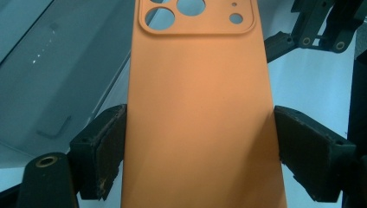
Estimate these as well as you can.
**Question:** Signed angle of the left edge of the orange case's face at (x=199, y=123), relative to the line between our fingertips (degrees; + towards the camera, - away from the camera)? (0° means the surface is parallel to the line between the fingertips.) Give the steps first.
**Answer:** Normal (right, down, forward): [0.03, -0.27, -0.96]
Line between the fingertips: [1.00, 0.00, 0.00]
Result: 2

